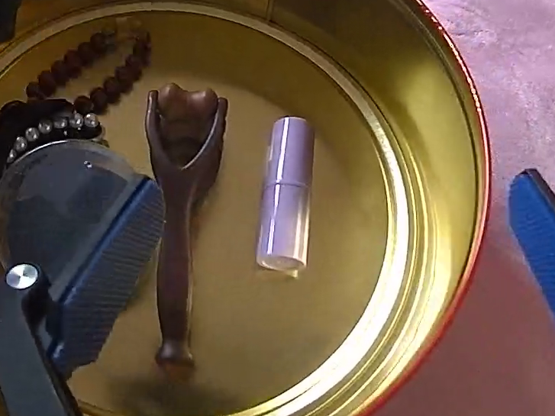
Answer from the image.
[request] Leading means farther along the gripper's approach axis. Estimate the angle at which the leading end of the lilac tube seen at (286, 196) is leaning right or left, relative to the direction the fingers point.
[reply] 4° right
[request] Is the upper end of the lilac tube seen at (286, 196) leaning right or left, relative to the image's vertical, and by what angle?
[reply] 6° right
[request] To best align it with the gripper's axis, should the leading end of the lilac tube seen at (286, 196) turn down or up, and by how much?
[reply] turn it 37° down
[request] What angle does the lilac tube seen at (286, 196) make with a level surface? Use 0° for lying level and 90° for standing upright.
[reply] 5°
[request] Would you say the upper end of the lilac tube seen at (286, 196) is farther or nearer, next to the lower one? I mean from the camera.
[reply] farther
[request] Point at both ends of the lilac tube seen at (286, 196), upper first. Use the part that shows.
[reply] (295, 117) and (278, 274)
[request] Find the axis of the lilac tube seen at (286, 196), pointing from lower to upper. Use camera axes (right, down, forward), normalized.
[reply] x=0.12, y=-0.94, z=0.32
